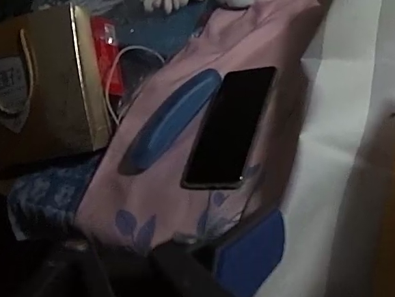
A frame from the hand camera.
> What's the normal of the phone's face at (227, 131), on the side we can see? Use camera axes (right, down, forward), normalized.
[-0.52, -0.59, -0.63]
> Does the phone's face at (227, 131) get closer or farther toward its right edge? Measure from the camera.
closer
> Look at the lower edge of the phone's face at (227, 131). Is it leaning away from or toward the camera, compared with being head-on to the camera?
toward
